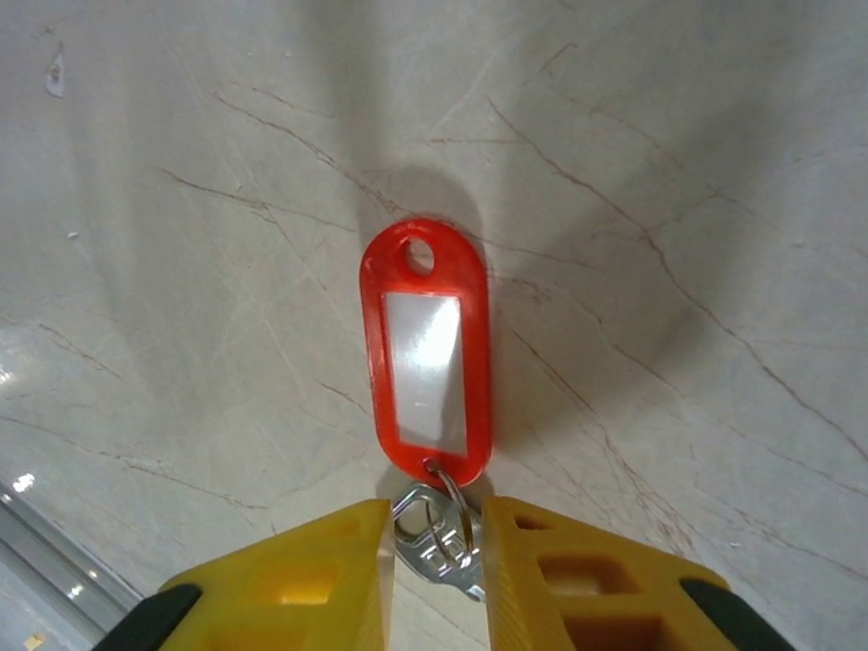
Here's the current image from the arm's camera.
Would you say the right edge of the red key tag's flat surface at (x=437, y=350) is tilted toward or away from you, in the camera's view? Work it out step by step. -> Normal (right, down, forward): [-0.47, 0.37, -0.80]
Result: toward
